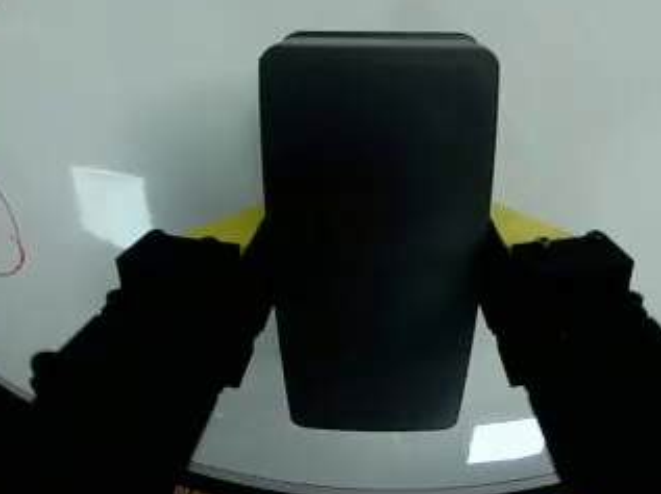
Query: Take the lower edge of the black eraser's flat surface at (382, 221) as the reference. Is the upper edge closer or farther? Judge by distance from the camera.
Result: Closer.
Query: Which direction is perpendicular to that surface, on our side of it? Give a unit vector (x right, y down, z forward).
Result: [-0.08, 0.46, -0.88]
